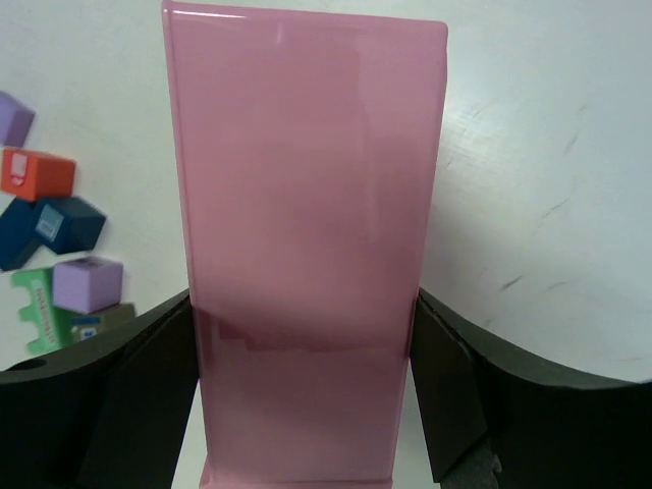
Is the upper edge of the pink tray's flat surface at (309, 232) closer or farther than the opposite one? closer
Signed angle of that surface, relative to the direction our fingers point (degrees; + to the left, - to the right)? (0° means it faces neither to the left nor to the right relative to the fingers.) -4
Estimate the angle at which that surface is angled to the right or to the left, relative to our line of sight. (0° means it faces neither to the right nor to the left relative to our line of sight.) 1° right
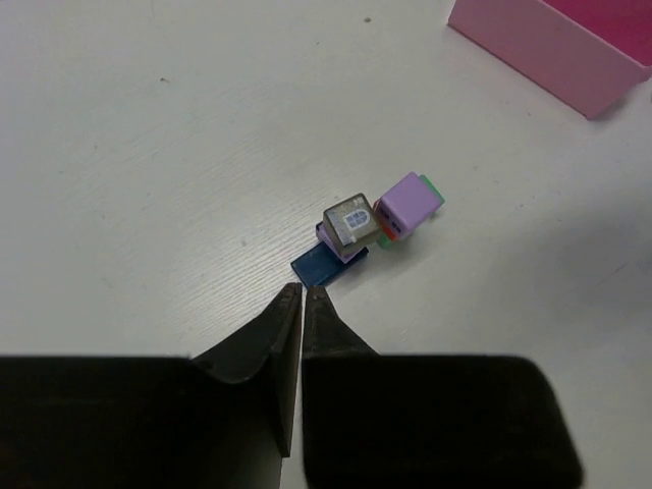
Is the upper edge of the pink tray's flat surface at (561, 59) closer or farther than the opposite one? closer
